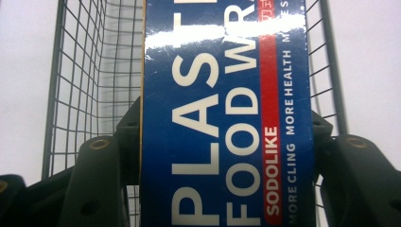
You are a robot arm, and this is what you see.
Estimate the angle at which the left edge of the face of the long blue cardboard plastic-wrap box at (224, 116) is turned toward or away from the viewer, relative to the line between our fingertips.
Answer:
away by 2 degrees
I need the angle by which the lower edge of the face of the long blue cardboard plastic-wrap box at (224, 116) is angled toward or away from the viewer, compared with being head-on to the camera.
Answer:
toward by 5 degrees
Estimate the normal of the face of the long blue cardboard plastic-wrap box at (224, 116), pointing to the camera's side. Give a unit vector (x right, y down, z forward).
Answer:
[-0.03, -0.10, -0.99]
